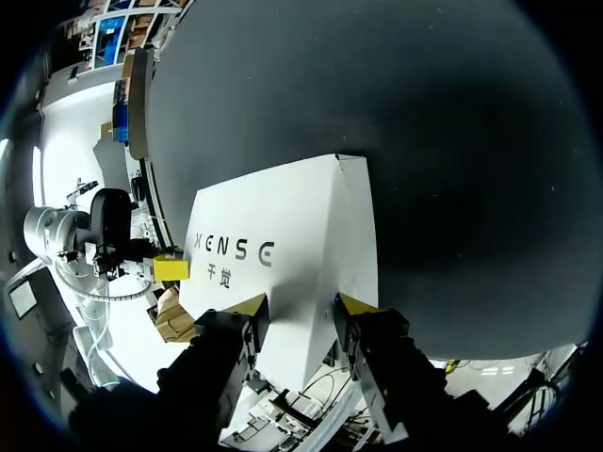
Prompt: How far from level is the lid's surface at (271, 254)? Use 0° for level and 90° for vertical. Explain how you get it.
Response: Normal (right, down, forward): [-0.61, -0.17, -0.78]
Up: [-0.62, 0.32, -0.72]
Result: 29 deg

